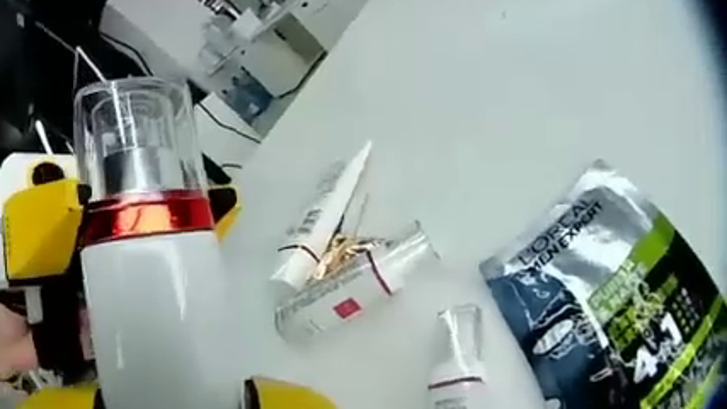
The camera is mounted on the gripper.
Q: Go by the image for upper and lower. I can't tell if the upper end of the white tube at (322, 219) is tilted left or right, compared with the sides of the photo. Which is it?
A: right
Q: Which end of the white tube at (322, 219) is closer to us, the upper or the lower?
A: the lower end
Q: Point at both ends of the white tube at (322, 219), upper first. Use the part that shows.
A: (365, 139) and (273, 296)
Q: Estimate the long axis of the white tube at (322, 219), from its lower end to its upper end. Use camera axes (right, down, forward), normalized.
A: x=0.36, y=-0.69, z=0.63
